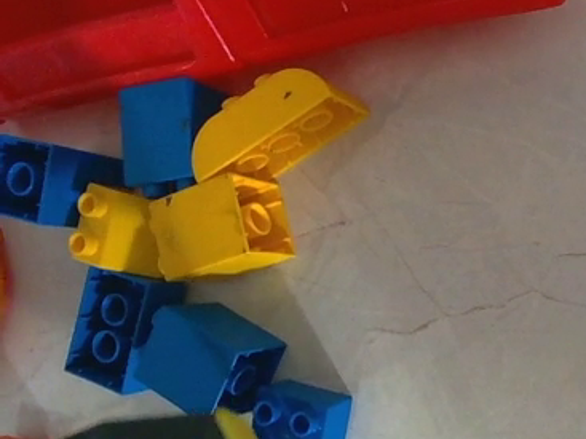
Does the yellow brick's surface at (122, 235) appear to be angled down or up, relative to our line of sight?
down
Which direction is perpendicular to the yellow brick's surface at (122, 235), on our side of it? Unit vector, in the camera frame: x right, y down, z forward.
[0.13, 0.13, -0.98]
